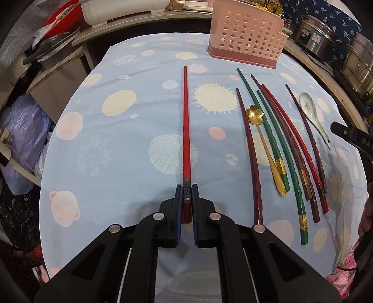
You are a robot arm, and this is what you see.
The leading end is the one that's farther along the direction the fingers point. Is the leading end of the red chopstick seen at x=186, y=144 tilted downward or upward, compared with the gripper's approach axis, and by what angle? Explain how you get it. Ends: upper x=185, y=65; lower x=187, y=223
Axis, lower to upper (right, down, forward): [-0.01, -0.87, 0.49]
Fingers: [-0.01, -0.27, 0.96]
Result: 45 degrees up
